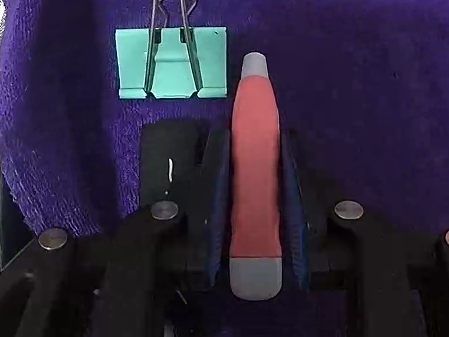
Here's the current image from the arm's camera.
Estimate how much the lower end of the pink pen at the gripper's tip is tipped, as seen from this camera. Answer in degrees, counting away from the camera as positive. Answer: -11
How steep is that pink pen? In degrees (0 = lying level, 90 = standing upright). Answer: 1 degree
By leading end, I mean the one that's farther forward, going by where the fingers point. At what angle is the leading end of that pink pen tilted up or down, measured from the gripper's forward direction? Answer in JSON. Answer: {"direction": "up", "degrees": 44}
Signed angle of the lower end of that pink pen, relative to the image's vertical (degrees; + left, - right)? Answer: 0
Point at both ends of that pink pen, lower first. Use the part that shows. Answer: <255, 300> and <256, 52>
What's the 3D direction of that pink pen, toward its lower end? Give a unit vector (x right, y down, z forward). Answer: [-0.03, 0.98, -0.20]
